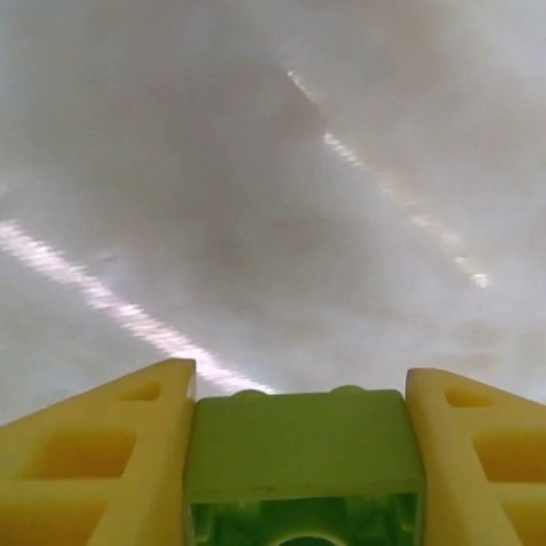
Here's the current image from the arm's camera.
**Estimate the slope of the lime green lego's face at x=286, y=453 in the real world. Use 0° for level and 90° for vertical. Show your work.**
Normal (right, down, forward): x=-0.04, y=-0.83, z=-0.56
Up: x=0.18, y=0.47, z=-0.86
Result: 85 degrees

